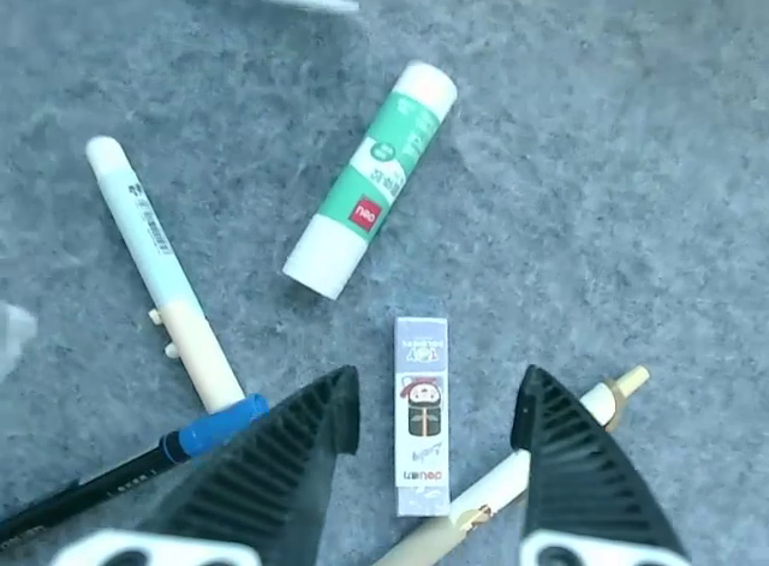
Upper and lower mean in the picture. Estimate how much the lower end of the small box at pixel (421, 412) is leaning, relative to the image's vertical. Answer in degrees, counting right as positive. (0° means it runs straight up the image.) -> 0
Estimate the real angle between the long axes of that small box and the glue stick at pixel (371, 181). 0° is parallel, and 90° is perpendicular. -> 30°
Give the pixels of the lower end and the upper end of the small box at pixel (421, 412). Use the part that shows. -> (420, 516) and (421, 317)
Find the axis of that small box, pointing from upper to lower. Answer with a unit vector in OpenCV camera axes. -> x=-0.01, y=1.00, z=-0.07
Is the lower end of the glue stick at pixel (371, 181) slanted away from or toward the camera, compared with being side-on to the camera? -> toward
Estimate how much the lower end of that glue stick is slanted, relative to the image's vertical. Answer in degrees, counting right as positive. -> -32
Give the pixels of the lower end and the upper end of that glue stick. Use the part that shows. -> (305, 286) and (440, 70)
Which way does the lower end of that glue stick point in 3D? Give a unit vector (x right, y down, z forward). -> x=-0.51, y=0.85, z=-0.10
